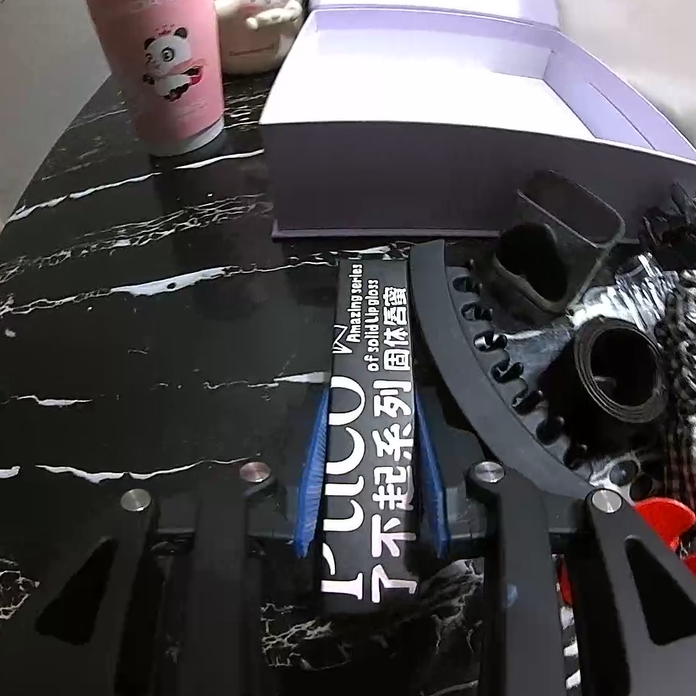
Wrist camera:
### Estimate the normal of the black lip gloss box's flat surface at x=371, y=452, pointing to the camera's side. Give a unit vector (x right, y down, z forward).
(-0.02, -0.49, -0.87)

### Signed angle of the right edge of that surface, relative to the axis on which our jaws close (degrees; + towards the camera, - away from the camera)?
-1

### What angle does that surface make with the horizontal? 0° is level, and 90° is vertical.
1 deg

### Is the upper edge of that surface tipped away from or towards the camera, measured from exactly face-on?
away

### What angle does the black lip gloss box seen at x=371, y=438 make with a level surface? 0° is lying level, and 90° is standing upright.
1 deg

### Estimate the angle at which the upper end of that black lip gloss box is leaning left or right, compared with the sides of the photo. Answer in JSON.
{"direction": "right", "degrees": 2}

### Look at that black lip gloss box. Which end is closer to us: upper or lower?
lower

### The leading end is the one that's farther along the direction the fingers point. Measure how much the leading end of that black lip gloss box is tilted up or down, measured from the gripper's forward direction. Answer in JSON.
{"direction": "up", "degrees": 37}

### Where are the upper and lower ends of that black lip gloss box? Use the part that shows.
x=378, y=259 and x=363, y=613

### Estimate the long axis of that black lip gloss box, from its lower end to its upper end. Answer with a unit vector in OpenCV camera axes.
(0.07, -0.87, 0.49)

